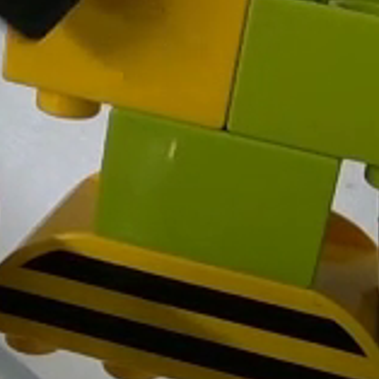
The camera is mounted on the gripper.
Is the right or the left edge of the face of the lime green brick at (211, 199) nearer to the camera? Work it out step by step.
Normal (right, down, forward): [-0.22, 0.33, -0.92]
Result: Right.
